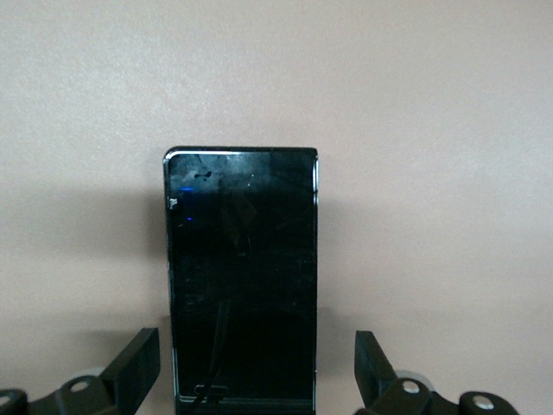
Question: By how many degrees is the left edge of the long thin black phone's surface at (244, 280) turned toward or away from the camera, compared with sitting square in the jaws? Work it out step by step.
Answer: Normal (right, down, forward): (0.04, 0.13, -0.99)
Line between the fingertips: (1.00, -0.02, -0.01)
Result: Toward the camera by 3°

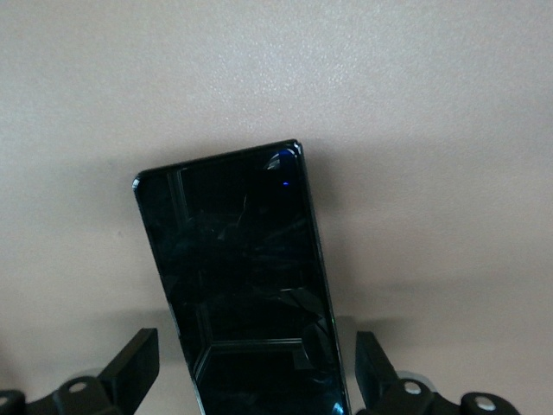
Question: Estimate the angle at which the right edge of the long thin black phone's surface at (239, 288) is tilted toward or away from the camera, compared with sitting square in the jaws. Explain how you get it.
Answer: Normal (right, down, forward): (-0.08, 0.24, -0.97)
Line between the fingertips: (1.00, -0.02, -0.01)
Result: Toward the camera by 4°

